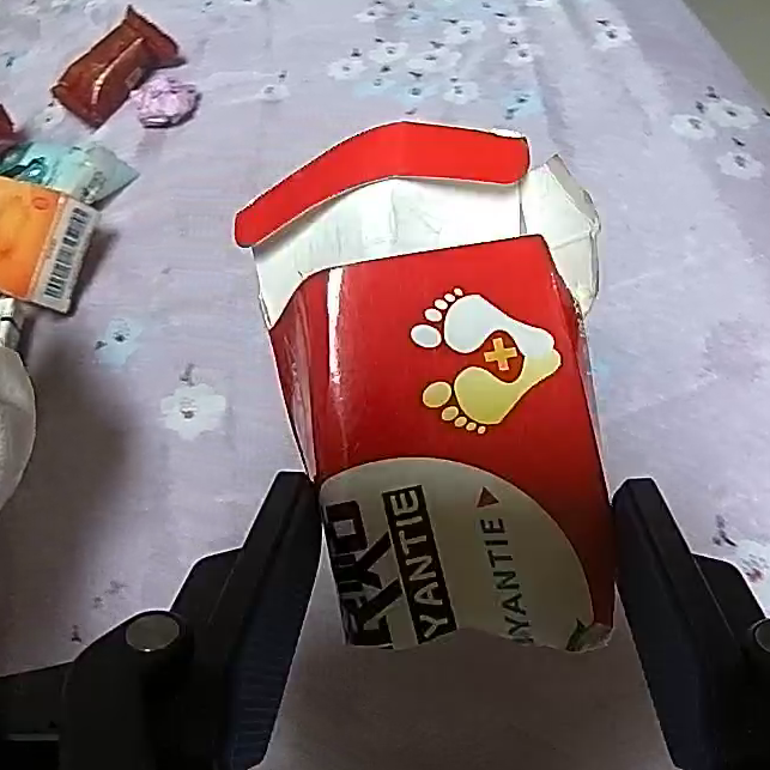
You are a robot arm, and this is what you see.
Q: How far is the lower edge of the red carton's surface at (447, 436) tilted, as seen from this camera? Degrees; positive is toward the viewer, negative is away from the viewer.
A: 2
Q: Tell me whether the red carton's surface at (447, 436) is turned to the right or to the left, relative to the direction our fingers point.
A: To the right.
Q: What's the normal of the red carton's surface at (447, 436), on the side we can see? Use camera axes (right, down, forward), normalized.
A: [0.03, -0.10, -0.99]
